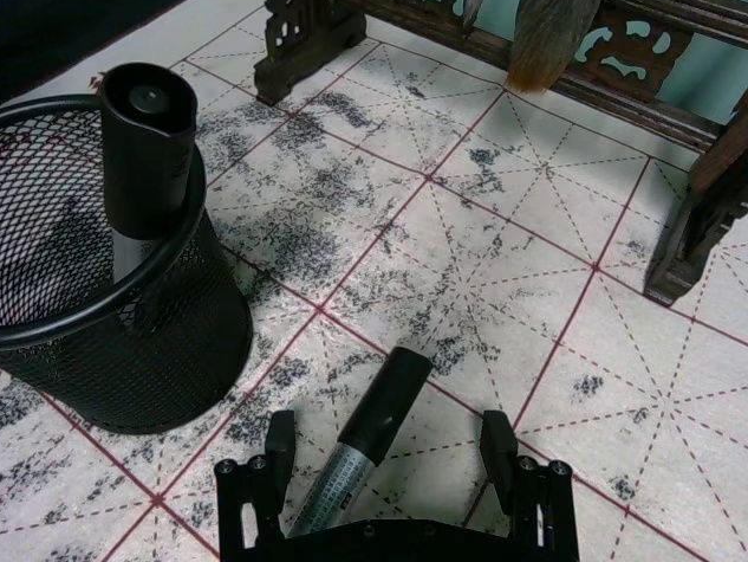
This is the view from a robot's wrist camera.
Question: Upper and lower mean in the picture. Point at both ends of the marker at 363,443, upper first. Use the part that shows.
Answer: 417,352 and 303,545

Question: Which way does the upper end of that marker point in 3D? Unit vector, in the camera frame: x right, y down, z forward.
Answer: [0.51, -0.75, 0.41]

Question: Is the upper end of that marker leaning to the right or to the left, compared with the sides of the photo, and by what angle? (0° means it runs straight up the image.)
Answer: To the right by 30 degrees.

